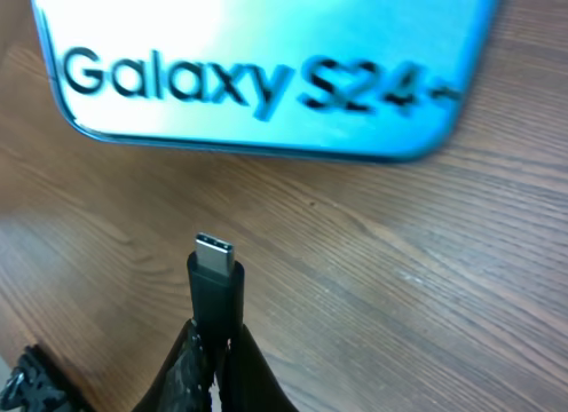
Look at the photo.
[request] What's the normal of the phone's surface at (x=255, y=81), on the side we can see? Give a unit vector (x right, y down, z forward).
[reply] x=0.03, y=0.52, z=-0.85
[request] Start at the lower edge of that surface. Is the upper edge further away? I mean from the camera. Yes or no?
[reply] no
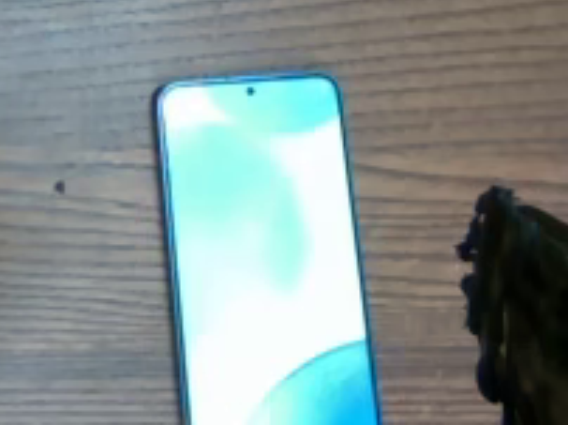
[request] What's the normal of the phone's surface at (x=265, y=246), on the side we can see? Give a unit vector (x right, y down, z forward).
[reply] x=0.37, y=0.11, z=-0.92
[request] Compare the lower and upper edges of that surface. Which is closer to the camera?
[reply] upper
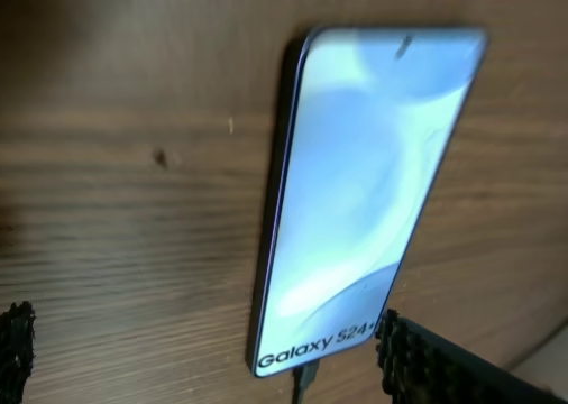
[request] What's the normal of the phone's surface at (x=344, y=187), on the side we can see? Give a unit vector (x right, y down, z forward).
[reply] x=0.49, y=0.49, z=-0.72
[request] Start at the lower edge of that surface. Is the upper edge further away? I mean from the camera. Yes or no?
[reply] no
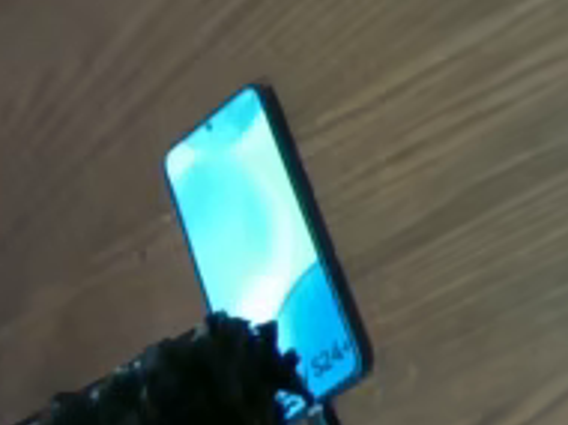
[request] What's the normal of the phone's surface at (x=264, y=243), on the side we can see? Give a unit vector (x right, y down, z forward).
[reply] x=-0.74, y=0.00, z=-0.67
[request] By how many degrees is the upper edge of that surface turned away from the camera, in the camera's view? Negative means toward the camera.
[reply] -2
